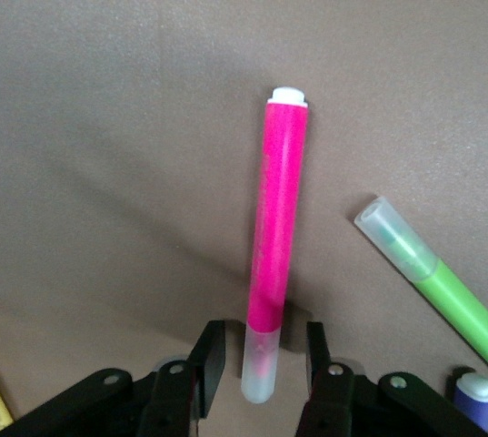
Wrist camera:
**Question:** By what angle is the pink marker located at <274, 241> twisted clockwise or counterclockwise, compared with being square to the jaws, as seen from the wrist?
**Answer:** CW by 7 deg

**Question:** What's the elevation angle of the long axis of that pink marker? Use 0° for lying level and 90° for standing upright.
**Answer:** 0 deg

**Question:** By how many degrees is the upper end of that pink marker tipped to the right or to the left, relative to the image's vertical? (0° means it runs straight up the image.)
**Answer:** right by 6 deg

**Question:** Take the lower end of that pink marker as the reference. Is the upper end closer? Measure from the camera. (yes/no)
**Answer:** yes

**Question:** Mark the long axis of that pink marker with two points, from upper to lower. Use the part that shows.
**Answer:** <290, 87> and <257, 403>

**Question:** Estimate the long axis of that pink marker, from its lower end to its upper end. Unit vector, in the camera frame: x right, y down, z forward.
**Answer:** x=0.08, y=-0.97, z=-0.23

